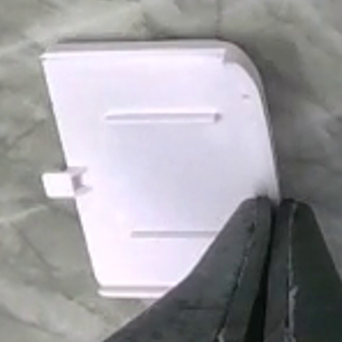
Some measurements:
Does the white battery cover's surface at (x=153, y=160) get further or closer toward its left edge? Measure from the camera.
further

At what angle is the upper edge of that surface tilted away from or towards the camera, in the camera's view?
35 degrees towards

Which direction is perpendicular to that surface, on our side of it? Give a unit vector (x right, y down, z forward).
(-0.24, 0.56, -0.79)

